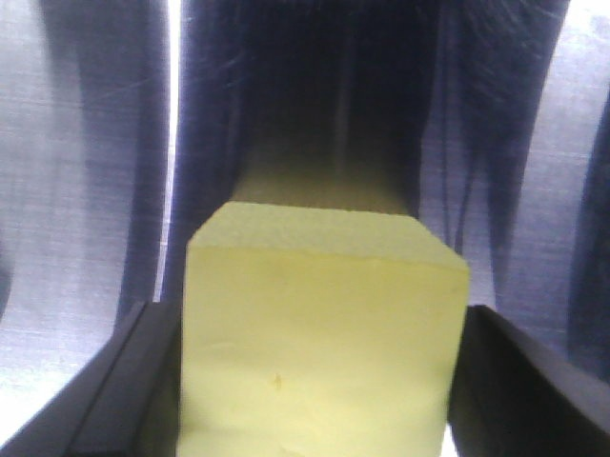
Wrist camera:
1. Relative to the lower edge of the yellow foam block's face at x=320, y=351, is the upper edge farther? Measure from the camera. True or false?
False
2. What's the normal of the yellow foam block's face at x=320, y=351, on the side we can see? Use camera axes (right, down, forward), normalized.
x=0.06, y=0.23, z=-0.97
